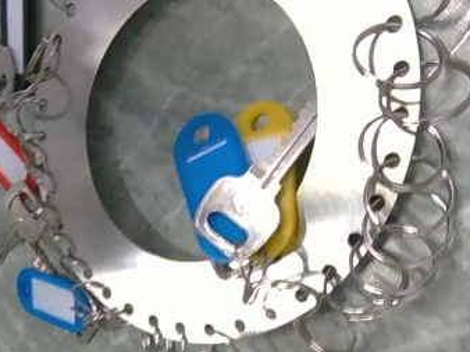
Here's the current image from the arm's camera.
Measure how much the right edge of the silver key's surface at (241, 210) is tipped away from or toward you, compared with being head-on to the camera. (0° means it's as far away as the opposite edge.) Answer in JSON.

{"direction": "toward", "degrees": 18}

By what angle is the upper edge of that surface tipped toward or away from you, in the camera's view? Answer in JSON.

{"direction": "away", "degrees": 14}

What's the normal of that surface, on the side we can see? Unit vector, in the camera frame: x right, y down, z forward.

[-0.31, -0.29, -0.91]

